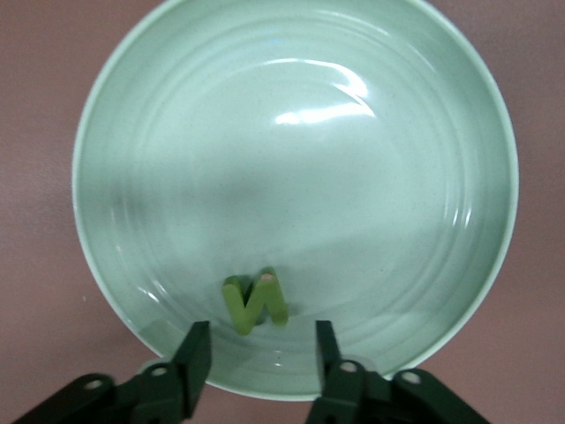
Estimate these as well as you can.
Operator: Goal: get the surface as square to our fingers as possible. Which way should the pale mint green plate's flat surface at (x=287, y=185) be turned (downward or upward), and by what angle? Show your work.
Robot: Normal (right, down, forward): x=-0.05, y=0.23, z=-0.97
Fingers: x=0.00, y=-0.11, z=0.99
Result: turn it 7° upward
